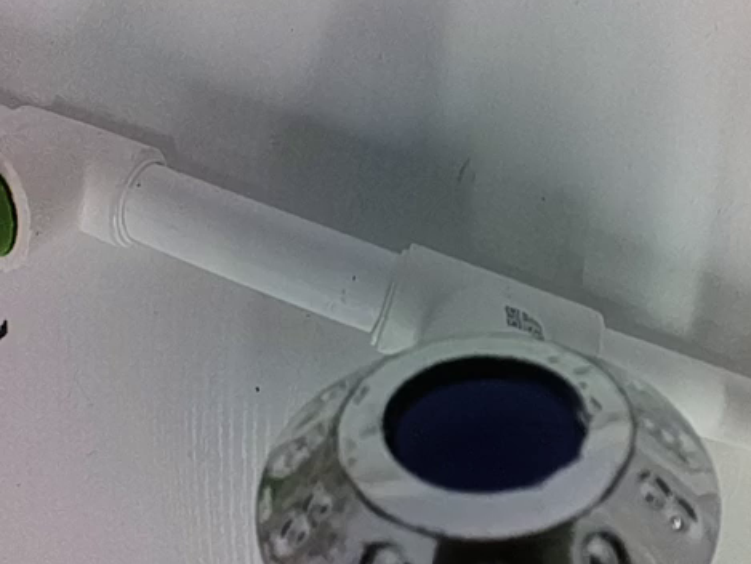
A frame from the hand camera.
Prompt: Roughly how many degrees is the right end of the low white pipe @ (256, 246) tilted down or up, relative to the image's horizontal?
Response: 21° down

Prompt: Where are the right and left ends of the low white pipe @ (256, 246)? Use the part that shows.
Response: (386, 294) and (126, 194)

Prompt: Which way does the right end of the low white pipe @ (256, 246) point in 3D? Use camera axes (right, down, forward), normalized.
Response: x=0.94, y=0.34, z=-0.04

